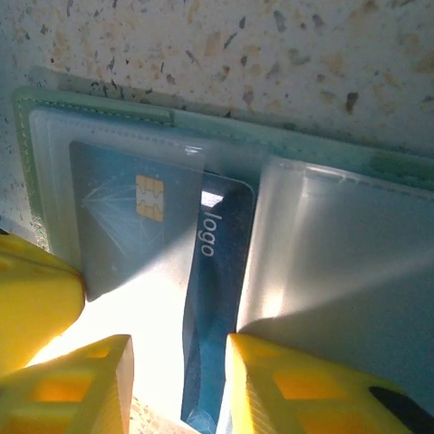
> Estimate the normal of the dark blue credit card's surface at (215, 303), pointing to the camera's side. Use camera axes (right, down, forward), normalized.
(-0.51, 0.33, -0.79)
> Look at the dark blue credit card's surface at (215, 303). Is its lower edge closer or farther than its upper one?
farther
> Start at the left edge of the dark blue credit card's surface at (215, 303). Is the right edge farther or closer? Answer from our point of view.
closer
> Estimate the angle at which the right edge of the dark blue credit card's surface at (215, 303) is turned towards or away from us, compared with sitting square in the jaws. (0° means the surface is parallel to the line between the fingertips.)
towards by 37 deg
